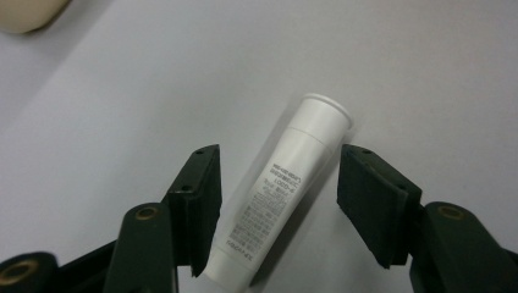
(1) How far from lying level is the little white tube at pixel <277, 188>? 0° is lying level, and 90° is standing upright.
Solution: 3°
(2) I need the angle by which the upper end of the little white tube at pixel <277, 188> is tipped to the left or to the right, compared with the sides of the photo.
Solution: 32° to the right
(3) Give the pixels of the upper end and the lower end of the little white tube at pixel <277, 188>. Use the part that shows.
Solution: <332, 100> and <219, 283>
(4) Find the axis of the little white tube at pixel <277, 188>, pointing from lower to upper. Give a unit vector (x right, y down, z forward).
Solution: [0.54, -0.83, 0.15]
